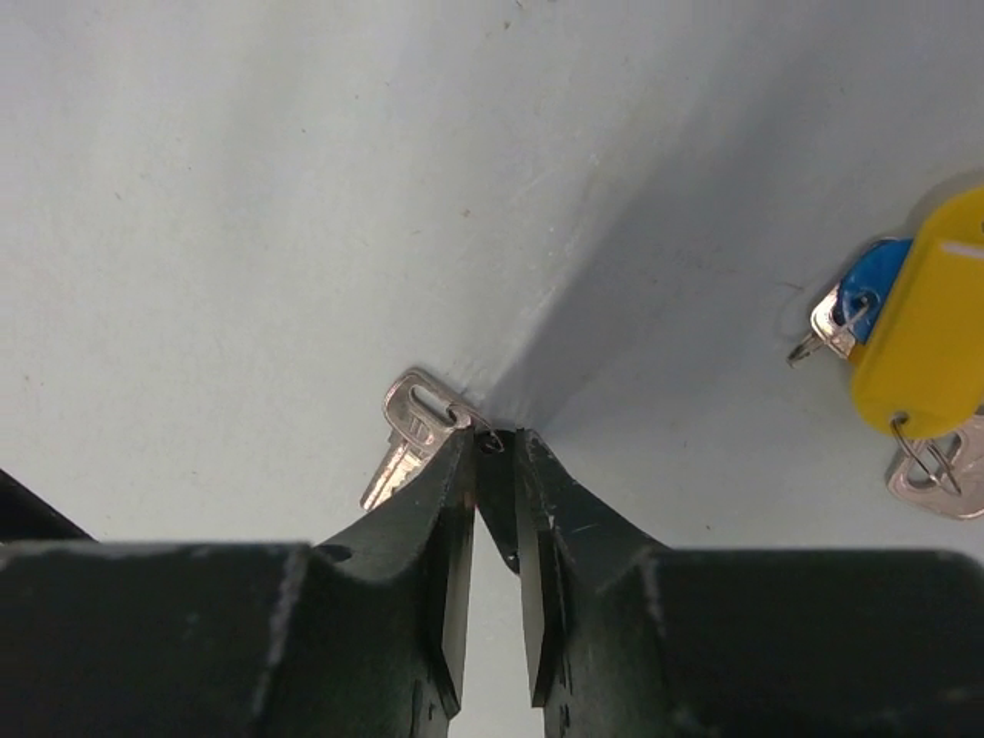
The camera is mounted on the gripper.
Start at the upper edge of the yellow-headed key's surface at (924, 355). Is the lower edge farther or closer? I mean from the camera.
farther
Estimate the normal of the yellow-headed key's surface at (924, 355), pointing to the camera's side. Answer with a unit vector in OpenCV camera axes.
x=-0.38, y=0.35, z=-0.86
